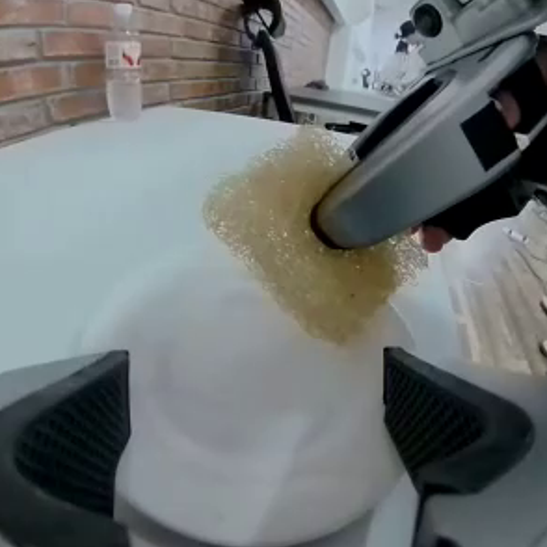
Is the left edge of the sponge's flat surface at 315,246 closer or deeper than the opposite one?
Closer.
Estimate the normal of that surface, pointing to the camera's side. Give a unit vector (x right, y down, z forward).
x=0.24, y=0.04, z=-0.97
